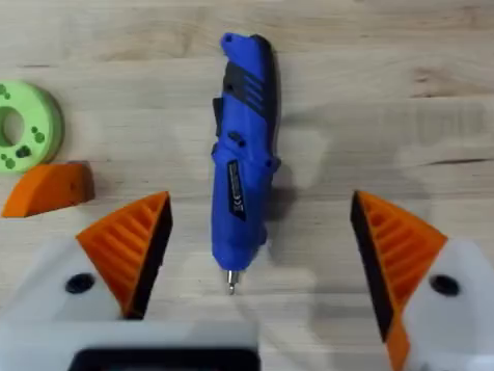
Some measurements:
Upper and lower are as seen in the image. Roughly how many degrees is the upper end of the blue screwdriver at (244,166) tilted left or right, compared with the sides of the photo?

6 degrees right.

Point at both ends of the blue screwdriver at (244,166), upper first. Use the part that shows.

(257,35) and (231,294)

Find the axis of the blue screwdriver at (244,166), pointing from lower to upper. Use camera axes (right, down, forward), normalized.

[0.10, -0.99, -0.03]

